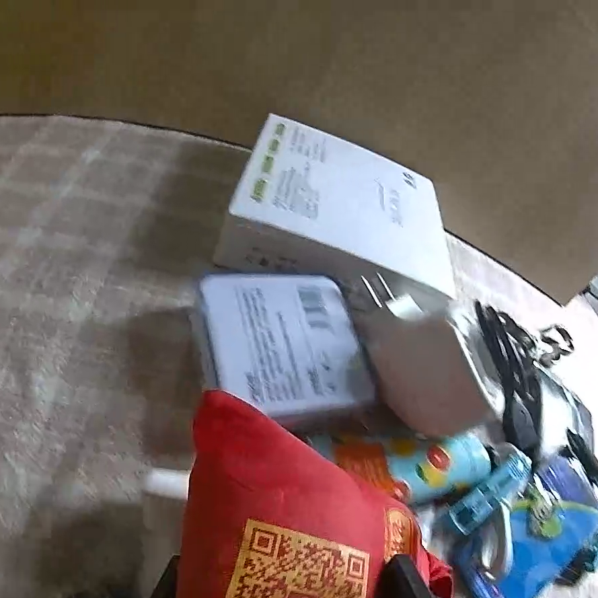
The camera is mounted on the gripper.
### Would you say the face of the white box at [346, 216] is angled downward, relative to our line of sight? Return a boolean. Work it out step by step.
Normal (right, down, forward): [0.36, -0.57, -0.74]
Result: false

